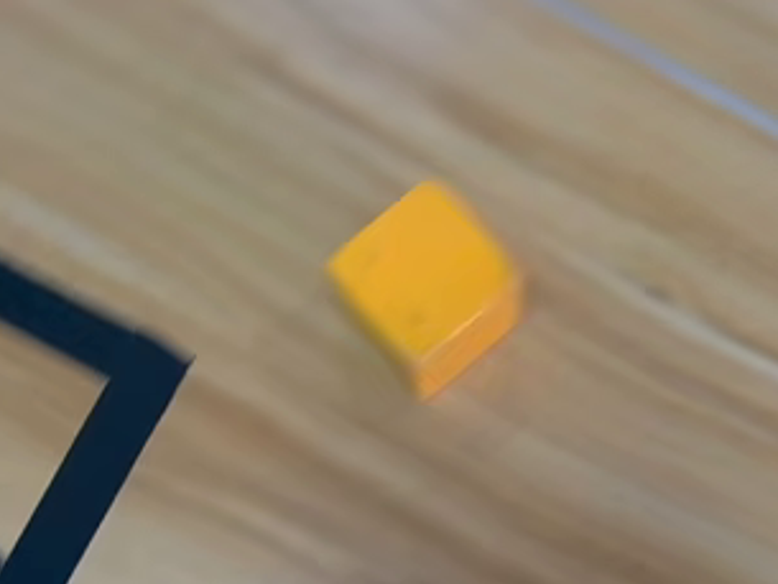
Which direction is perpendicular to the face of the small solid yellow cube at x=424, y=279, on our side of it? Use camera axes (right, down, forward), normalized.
x=-0.07, y=-0.32, z=-0.95
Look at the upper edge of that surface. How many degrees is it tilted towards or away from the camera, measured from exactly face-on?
19° away
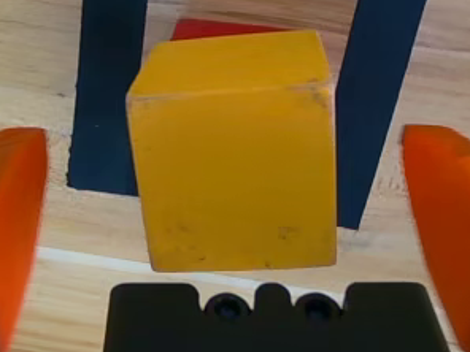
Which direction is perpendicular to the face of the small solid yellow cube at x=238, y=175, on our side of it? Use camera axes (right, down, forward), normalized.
x=-0.02, y=0.45, z=-0.89
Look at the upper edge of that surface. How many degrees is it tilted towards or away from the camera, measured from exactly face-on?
27° towards
